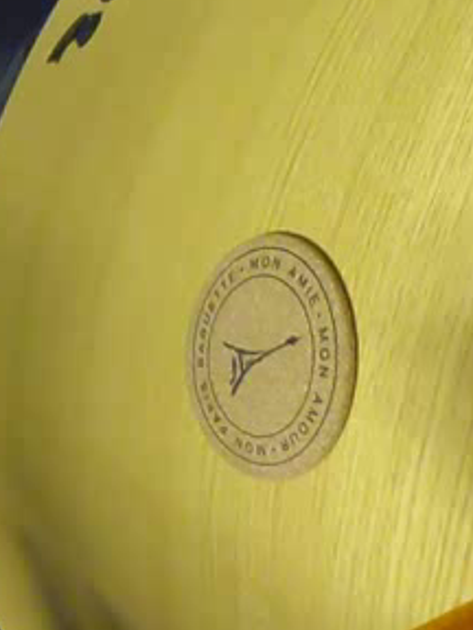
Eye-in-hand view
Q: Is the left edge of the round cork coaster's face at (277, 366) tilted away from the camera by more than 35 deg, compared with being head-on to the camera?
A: Yes.
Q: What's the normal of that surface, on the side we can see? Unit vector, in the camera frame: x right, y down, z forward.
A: (-0.77, -0.13, -0.63)
